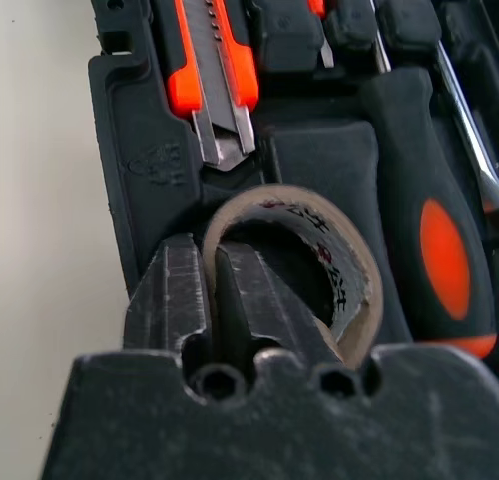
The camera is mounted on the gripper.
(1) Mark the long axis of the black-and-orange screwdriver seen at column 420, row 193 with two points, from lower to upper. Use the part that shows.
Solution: column 462, row 358 and column 377, row 32
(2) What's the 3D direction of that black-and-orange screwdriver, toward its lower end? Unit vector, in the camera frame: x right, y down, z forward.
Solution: x=0.15, y=0.97, z=-0.18
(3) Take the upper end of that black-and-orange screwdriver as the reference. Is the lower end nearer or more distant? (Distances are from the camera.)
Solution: Nearer
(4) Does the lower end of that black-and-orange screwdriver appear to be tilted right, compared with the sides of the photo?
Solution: Yes
